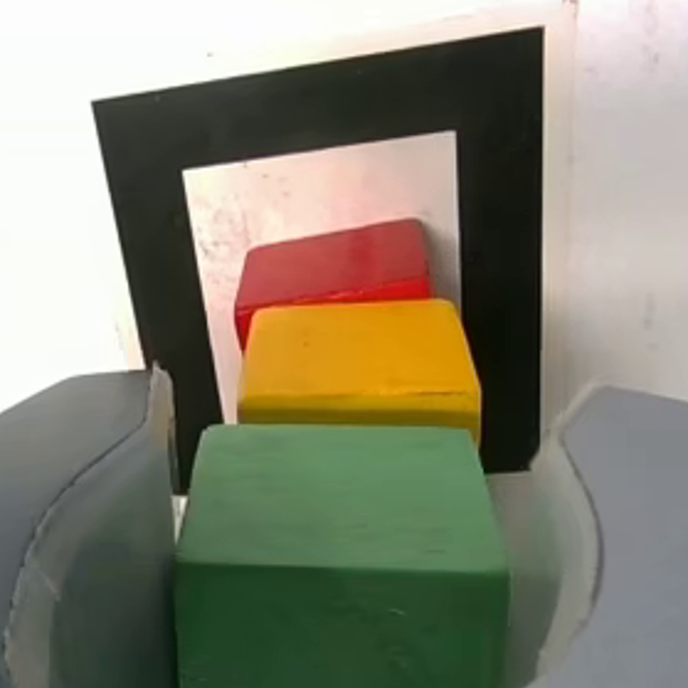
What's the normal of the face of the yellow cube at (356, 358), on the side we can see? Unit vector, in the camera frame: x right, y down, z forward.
[-0.05, -0.90, -0.43]

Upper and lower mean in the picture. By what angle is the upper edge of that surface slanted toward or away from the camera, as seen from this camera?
away from the camera by 64 degrees

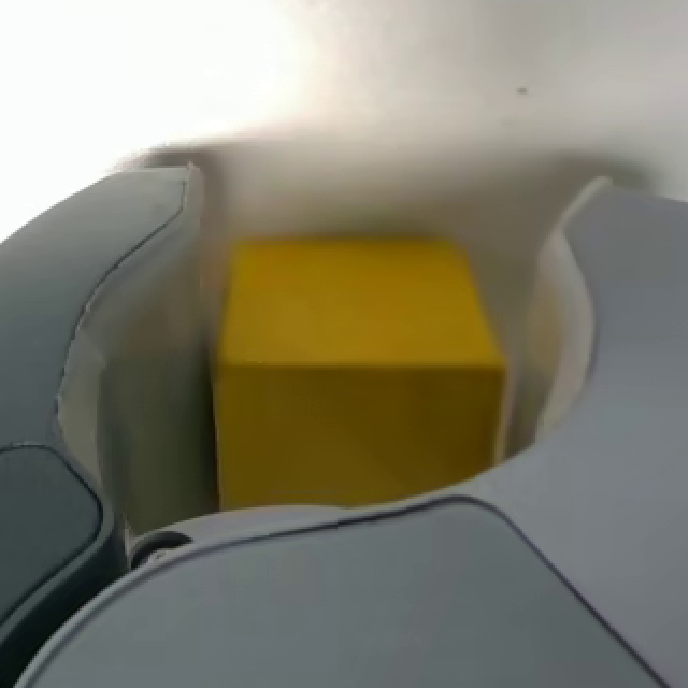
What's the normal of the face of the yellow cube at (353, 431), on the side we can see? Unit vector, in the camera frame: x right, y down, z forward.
[0.05, 0.46, -0.89]

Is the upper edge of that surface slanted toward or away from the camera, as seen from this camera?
toward the camera

